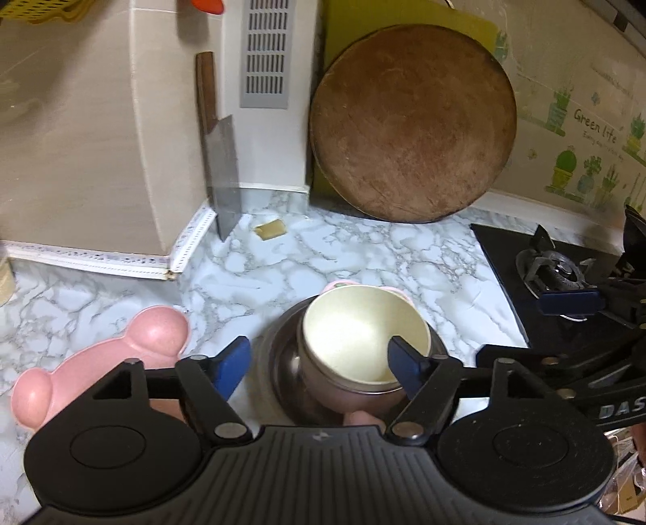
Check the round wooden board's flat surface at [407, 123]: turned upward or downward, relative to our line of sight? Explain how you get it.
Normal (right, down, forward): [0.05, 0.68, -0.73]
Result: down
